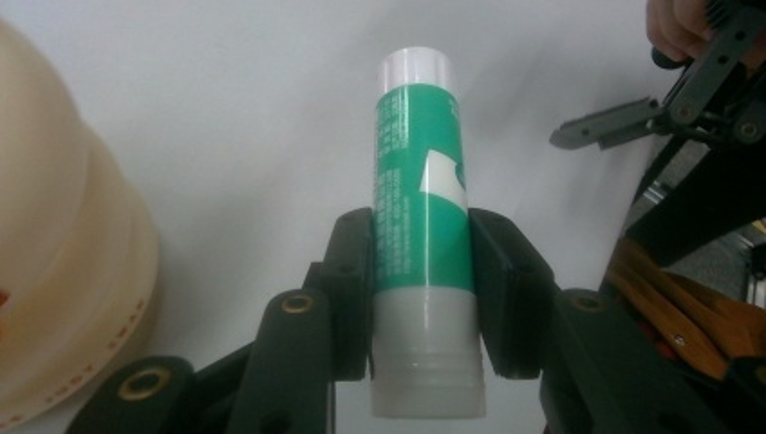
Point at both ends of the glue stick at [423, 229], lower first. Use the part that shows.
[427, 417] and [419, 47]
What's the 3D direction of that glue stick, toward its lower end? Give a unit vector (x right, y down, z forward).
(-0.02, 0.90, -0.43)
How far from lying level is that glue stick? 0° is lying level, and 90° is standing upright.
0 degrees.
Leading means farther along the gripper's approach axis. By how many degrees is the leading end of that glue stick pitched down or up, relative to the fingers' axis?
47 degrees up.
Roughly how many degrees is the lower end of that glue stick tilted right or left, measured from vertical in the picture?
1 degree right.
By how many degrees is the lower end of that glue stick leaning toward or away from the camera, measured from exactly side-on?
29 degrees toward the camera.
